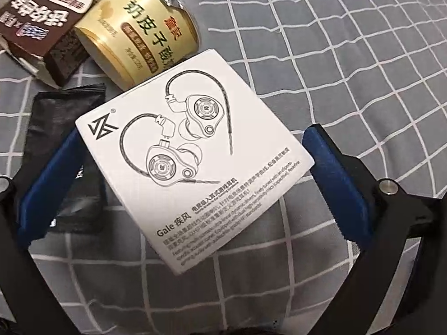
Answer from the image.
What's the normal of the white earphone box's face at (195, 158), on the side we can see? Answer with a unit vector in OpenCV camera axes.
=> (0.20, -0.22, -0.95)
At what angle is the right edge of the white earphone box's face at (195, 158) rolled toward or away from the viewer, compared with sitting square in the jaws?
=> 6° away
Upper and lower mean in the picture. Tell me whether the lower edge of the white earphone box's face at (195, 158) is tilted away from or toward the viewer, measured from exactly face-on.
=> toward
